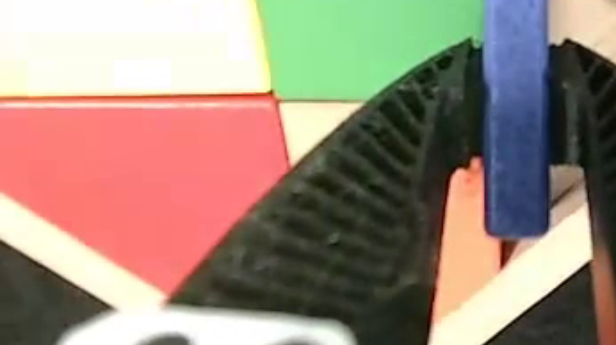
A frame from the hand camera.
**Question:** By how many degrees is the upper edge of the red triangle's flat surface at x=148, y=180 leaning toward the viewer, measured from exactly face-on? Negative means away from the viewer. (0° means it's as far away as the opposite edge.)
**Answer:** 41

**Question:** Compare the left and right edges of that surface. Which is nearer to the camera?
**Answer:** the right edge

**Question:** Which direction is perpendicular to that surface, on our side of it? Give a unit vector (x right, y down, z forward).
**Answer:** (-0.23, 0.61, -0.76)

